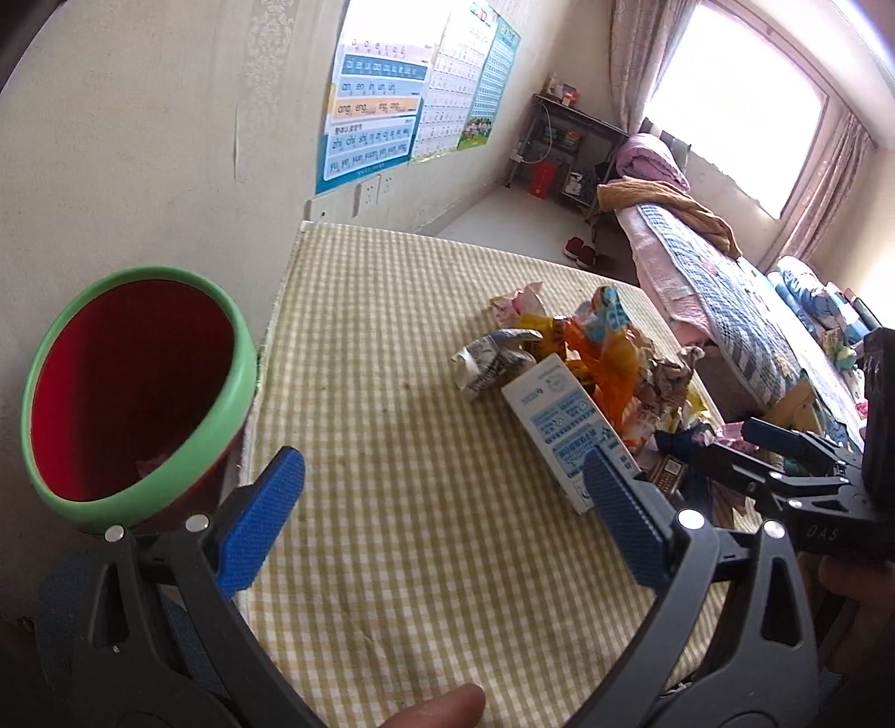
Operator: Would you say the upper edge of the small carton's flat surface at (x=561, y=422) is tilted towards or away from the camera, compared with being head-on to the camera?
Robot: away
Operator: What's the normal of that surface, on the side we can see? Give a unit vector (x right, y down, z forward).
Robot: (-0.31, -0.40, -0.86)
